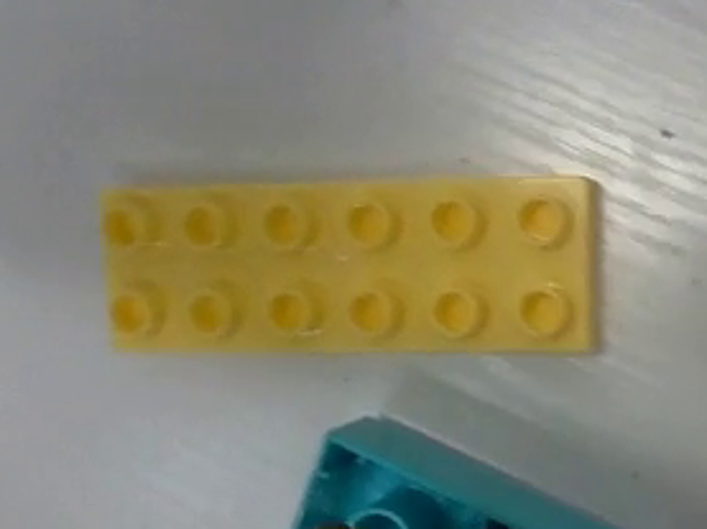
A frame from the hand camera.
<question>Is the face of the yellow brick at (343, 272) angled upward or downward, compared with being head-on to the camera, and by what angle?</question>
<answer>1 deg up</answer>
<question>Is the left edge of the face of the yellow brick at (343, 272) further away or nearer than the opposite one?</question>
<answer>further away</answer>
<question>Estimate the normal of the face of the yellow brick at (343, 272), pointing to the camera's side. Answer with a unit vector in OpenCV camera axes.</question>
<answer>(-0.37, -0.02, -0.93)</answer>
